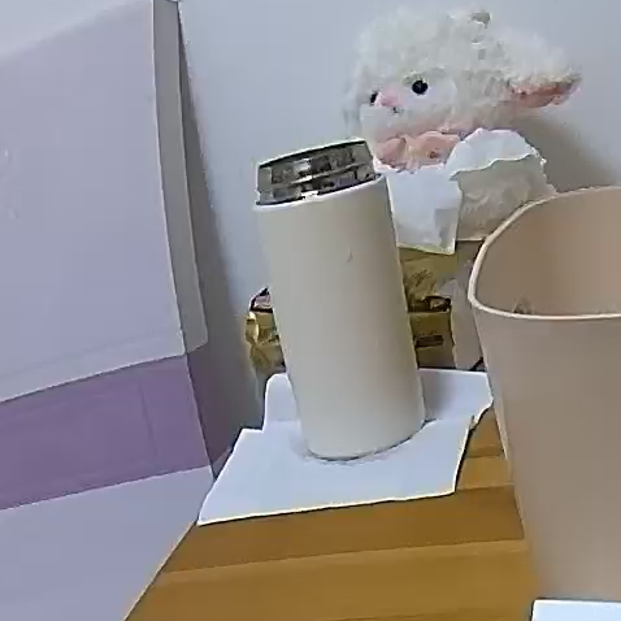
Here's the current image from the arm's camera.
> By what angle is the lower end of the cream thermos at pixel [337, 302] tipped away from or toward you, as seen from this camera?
away by 15 degrees
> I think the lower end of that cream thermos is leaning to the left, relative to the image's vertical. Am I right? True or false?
false
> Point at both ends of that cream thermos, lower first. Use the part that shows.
[370, 457] and [310, 147]
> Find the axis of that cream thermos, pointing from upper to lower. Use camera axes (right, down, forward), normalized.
(0.22, 0.94, 0.25)
